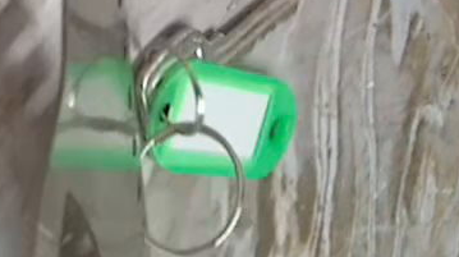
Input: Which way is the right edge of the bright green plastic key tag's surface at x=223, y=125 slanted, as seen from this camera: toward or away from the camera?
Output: away
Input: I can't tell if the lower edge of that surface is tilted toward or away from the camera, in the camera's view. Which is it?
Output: away
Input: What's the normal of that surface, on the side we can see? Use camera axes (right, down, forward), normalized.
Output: (0.66, 0.42, -0.62)
